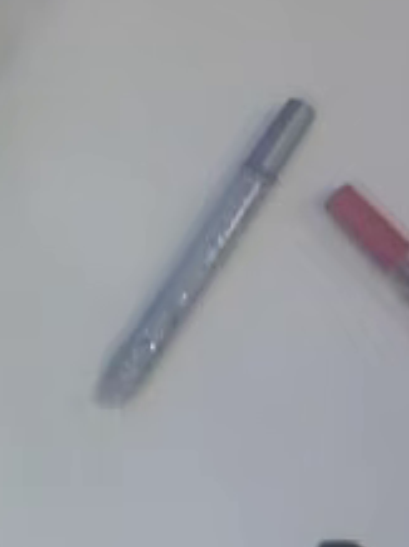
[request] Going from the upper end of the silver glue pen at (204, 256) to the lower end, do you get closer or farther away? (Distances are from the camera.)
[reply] closer
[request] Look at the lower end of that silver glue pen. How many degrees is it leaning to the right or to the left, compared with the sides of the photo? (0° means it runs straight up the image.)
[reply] left by 34 degrees
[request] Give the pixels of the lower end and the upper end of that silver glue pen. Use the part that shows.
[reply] (104, 406) and (306, 102)
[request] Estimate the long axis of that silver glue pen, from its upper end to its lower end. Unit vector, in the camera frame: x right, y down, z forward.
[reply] x=-0.53, y=0.80, z=-0.29
